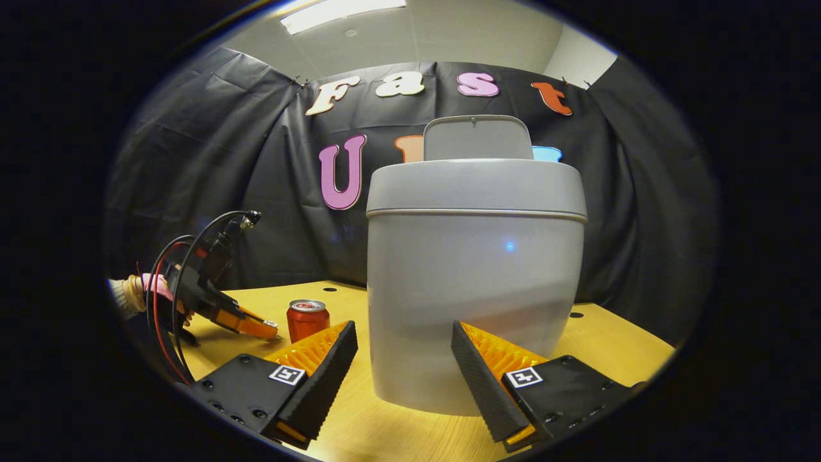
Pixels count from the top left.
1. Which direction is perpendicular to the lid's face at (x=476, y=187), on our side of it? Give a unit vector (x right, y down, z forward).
x=-0.26, y=-0.03, z=-0.97
